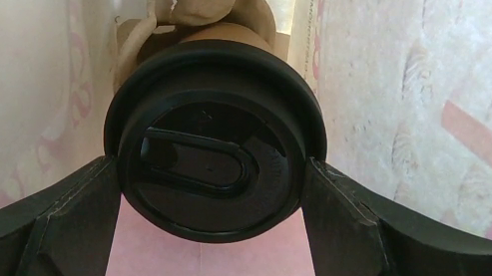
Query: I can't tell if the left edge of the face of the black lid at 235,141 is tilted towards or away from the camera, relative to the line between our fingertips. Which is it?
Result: Away
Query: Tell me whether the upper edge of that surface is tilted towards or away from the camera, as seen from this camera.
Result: Towards
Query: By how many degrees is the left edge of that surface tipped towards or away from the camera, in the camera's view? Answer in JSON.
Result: {"direction": "away", "degrees": 6}
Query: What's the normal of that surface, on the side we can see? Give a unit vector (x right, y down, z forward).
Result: x=-0.07, y=0.45, z=-0.89
